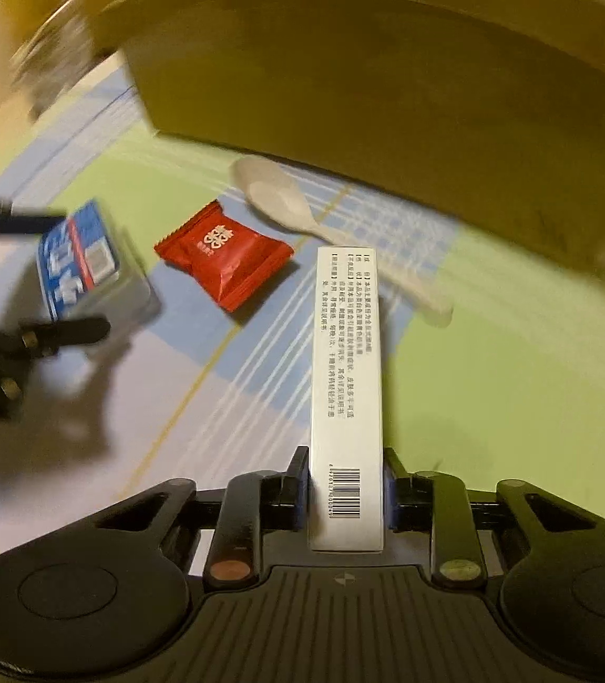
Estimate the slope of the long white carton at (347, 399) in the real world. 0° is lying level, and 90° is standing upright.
3°
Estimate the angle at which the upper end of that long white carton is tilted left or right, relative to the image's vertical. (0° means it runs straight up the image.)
0°
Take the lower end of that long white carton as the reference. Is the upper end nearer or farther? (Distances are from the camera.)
farther
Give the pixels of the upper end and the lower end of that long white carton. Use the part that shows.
(346, 246) and (348, 552)
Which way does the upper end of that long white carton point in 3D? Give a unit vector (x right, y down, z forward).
x=0.04, y=-0.91, z=0.42
